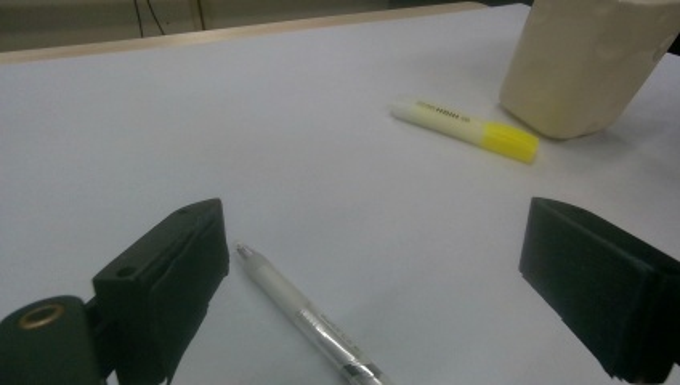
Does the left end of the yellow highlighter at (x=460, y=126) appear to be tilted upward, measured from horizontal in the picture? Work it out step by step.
Ends: left (x=391, y=102); right (x=537, y=151)
Result: yep

